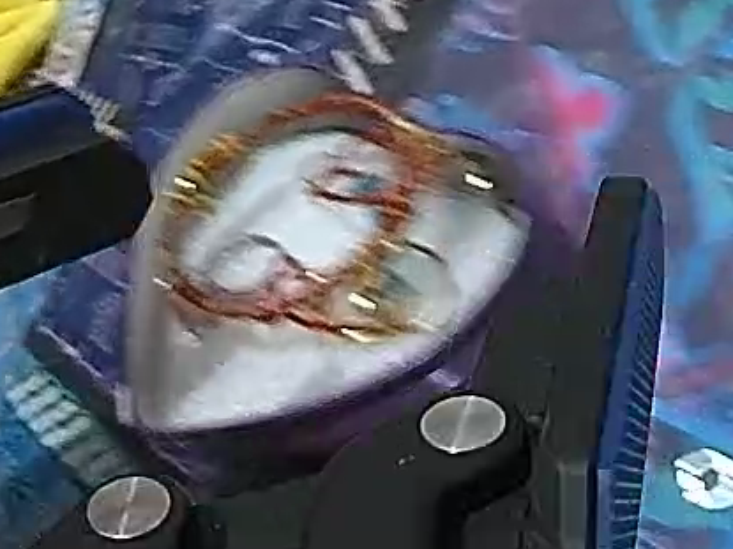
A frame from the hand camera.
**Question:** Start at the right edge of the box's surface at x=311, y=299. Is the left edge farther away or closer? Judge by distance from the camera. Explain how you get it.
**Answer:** Normal (right, down, forward): [-0.37, -0.60, -0.71]
Result: Farther away

